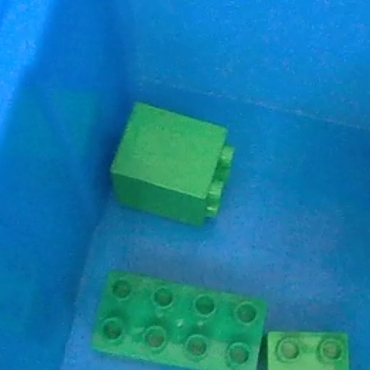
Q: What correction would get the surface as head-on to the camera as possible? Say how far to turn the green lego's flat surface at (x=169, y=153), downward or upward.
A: turn it 26° downward
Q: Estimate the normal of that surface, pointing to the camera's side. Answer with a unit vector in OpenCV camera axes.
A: [0.02, -0.40, -0.92]
